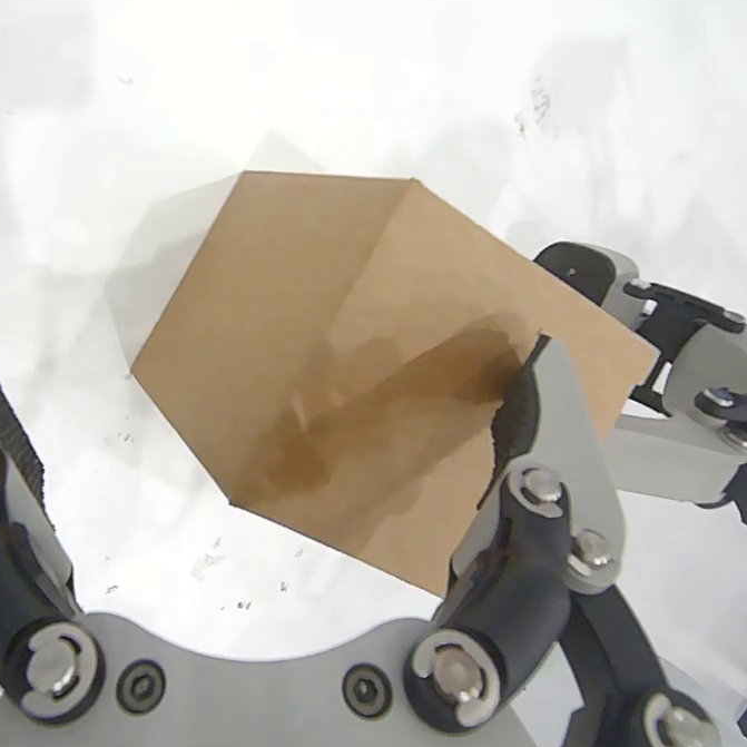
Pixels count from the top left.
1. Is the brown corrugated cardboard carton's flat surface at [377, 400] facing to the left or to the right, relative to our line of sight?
To the right
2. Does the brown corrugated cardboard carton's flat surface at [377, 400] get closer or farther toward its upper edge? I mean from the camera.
Closer
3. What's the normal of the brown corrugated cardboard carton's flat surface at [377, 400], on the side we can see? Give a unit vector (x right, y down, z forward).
(0.36, 0.27, -0.89)
